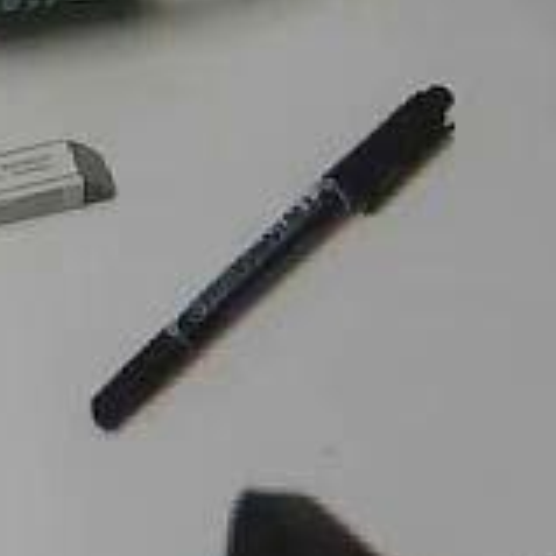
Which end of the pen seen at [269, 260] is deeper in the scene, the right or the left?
the right end
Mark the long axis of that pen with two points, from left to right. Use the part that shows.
[93, 418] and [452, 95]
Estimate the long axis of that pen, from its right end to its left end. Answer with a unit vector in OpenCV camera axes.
[-0.61, 0.58, -0.54]
